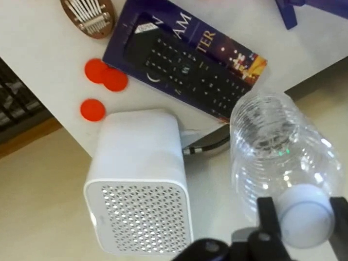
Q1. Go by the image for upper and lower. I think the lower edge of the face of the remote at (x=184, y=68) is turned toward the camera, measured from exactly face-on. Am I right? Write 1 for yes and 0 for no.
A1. 0

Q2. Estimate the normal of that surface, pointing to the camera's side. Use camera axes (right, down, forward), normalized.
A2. (0.07, 0.40, -0.91)

